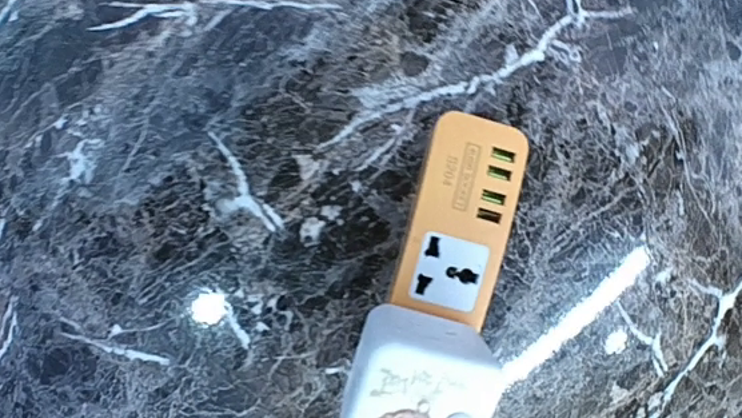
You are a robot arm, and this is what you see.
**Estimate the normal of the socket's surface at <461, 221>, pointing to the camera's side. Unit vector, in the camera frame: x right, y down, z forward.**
x=-0.02, y=0.00, z=-1.00

